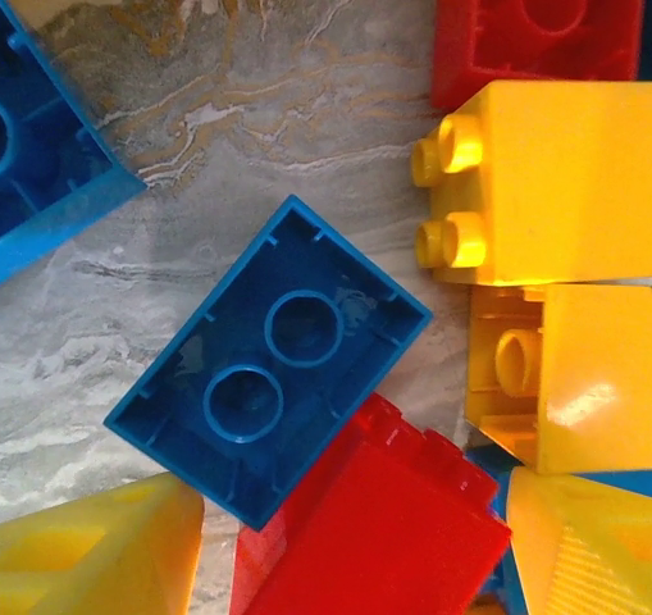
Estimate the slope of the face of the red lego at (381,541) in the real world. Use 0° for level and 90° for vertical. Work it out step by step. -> Normal (right, down, forward): [0.07, 0.06, -1.00]
Up: [0.12, 0.07, -0.99]
Result: 3°
